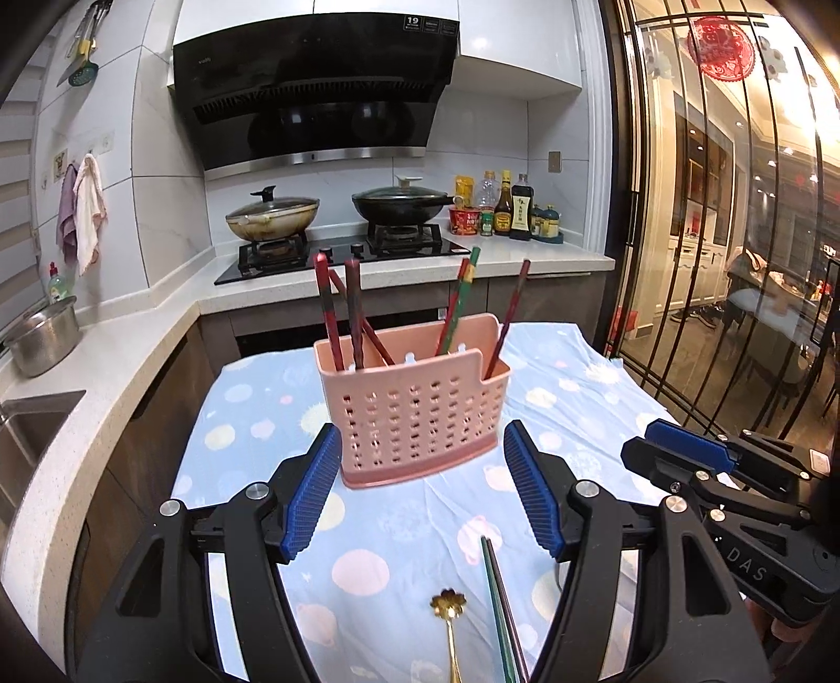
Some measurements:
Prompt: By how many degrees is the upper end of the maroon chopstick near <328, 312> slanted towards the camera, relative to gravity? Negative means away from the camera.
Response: 16

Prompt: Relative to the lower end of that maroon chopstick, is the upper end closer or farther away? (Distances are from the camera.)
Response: closer

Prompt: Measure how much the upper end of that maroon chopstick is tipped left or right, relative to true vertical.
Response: 3 deg left

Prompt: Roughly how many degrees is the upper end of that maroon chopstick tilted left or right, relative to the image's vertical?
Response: 10 deg left

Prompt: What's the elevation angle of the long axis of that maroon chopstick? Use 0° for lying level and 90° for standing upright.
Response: 74 deg

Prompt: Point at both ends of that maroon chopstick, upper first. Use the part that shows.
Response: <319, 252> and <340, 371>

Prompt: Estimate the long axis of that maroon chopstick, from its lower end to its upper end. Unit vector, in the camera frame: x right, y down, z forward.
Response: [0.04, -0.71, -0.71]

